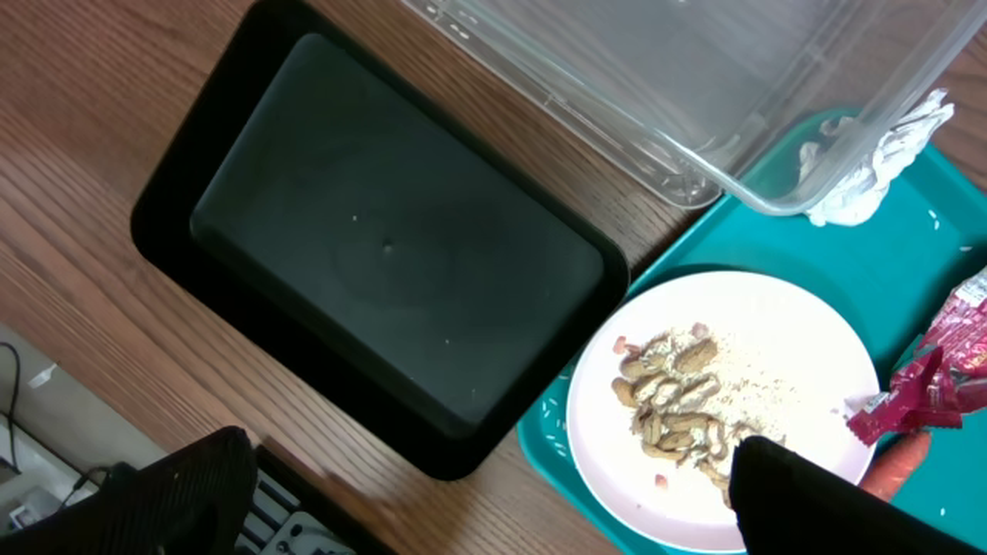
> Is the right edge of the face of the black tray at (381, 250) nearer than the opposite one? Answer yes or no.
Yes
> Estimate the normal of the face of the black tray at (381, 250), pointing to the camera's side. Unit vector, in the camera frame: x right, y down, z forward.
[-0.10, 0.15, -0.98]
